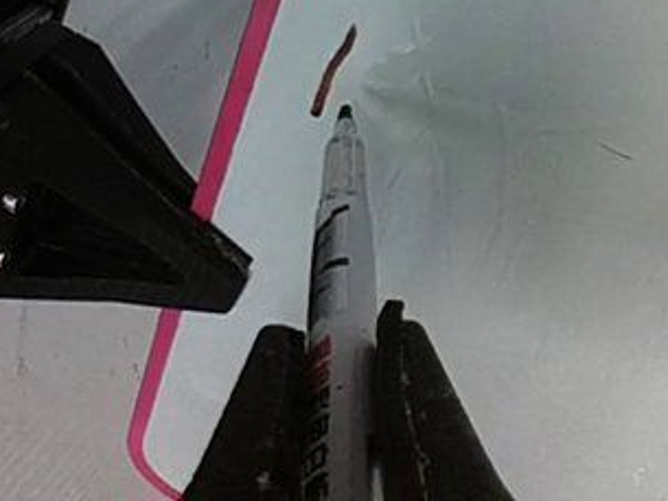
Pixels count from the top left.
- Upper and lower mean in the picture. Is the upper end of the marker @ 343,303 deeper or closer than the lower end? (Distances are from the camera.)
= deeper
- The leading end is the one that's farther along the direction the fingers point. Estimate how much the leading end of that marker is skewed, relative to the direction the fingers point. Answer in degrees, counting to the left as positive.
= -1
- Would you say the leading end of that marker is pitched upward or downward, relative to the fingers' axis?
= downward
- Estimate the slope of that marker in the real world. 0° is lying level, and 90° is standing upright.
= 38 degrees
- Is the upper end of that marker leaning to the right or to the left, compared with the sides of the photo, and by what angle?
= 0 degrees
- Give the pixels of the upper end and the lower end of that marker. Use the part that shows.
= 344,106 and 342,500
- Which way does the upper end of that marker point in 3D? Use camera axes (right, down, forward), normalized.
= x=0.01, y=-0.56, z=0.83
